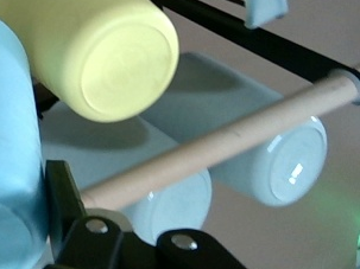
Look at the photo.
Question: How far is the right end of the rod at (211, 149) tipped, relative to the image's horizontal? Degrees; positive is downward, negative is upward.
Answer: -25

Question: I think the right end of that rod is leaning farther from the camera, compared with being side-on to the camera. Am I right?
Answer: yes

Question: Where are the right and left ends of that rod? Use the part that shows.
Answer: (357, 82) and (85, 206)

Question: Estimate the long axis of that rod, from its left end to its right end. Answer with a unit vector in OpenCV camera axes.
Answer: (0.80, -0.40, 0.44)

